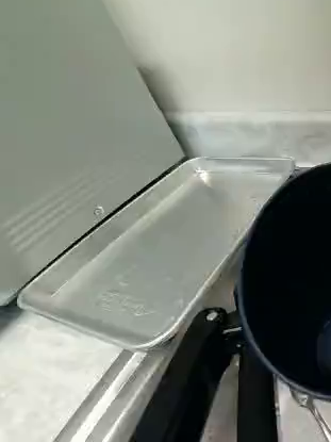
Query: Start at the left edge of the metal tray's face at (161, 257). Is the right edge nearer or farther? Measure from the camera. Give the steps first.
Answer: Normal (right, down, forward): (-0.48, -0.74, -0.47)
Result: Nearer
